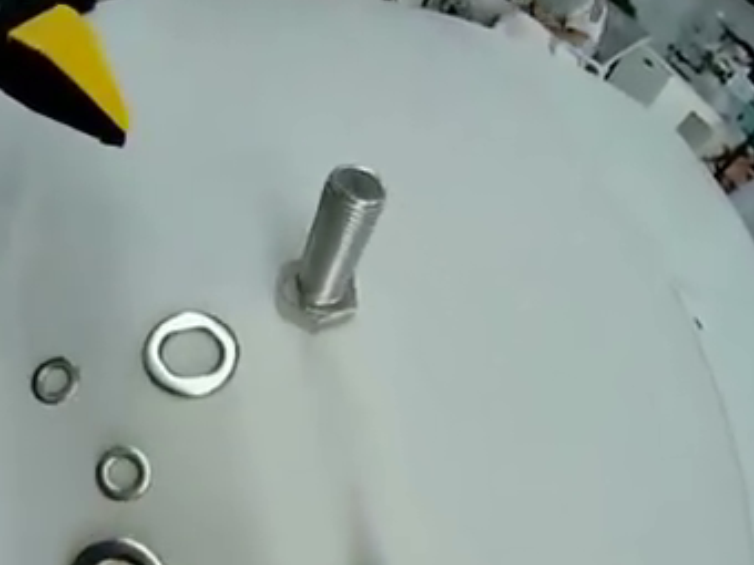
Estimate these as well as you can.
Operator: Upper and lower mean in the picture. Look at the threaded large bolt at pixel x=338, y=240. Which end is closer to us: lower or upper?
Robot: Upper.
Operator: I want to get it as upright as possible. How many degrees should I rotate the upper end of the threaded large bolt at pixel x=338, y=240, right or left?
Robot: 0°.
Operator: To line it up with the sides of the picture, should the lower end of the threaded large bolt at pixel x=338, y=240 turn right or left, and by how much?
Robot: Turn it 20° right.
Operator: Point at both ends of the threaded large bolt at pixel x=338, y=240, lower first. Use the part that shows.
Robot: x=311, y=312 and x=365, y=168
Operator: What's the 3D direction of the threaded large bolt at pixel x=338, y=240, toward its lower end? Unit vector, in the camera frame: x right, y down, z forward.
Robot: (-0.34, 0.63, 0.70)
